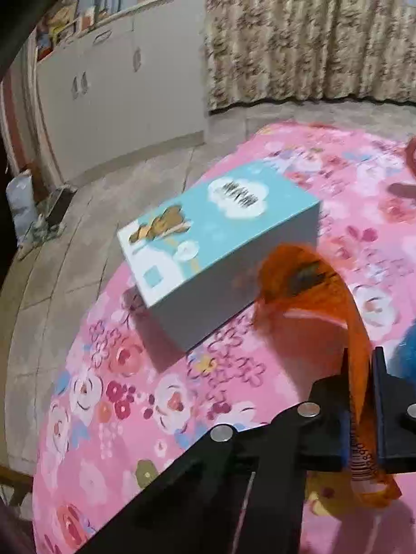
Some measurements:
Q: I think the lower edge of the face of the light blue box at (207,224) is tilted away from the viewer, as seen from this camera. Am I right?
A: No
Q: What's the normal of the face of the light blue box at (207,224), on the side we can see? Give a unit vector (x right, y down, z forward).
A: x=-0.25, y=-0.63, z=-0.73
